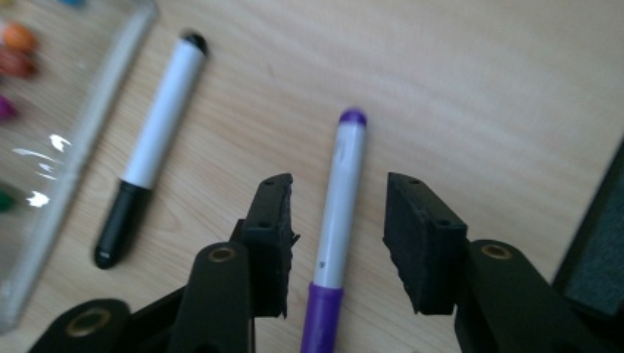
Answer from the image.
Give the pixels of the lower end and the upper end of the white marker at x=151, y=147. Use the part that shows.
x=104, y=268 and x=196, y=34
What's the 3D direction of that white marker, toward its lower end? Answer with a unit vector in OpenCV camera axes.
(-0.34, 0.94, -0.06)
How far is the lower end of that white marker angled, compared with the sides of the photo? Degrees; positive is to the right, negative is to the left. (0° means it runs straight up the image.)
-22
